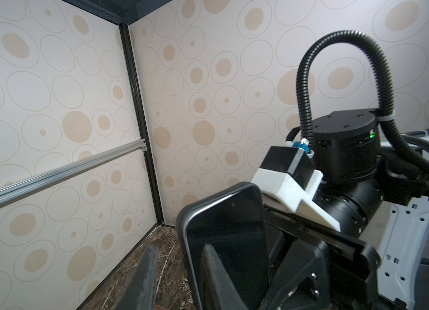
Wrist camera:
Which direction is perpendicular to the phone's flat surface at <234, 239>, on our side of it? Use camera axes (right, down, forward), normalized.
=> [0.62, 0.08, -0.78]
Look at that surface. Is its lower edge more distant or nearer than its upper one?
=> more distant
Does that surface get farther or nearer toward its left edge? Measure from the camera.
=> nearer
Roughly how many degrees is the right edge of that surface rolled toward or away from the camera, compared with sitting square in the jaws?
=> 26° away
